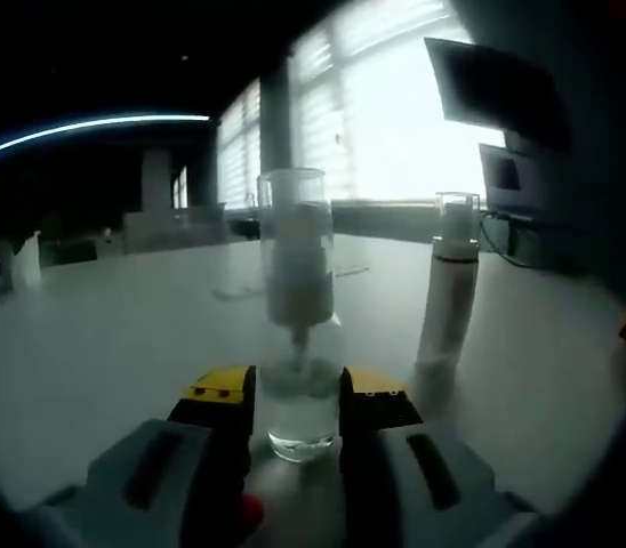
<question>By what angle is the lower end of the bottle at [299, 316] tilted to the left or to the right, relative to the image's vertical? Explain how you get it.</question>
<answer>Ends: lower [301, 461]; upper [293, 169]
Result: To the right by 2°.</answer>
